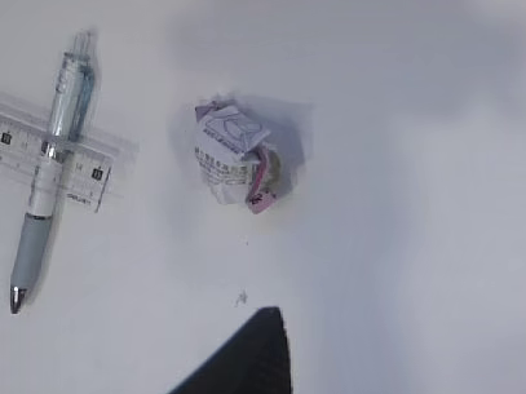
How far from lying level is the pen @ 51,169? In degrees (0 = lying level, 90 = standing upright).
1°.
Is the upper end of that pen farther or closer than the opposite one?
Closer.
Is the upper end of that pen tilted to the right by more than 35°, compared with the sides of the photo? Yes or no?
No.
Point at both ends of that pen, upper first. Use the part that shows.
87,31 and 15,313
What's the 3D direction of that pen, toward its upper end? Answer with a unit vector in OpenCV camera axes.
x=0.27, y=-0.94, z=-0.21
